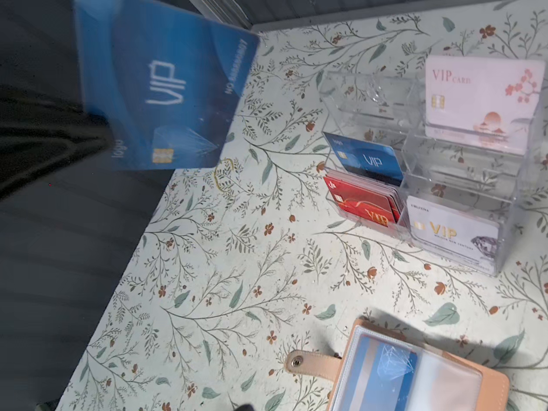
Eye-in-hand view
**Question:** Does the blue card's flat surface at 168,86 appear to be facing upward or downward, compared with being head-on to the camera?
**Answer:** Downward

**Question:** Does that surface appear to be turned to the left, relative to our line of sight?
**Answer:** No

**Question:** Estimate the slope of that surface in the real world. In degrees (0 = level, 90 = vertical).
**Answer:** 75°

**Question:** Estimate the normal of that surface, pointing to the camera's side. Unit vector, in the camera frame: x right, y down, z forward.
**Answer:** (0.31, 0.83, -0.47)

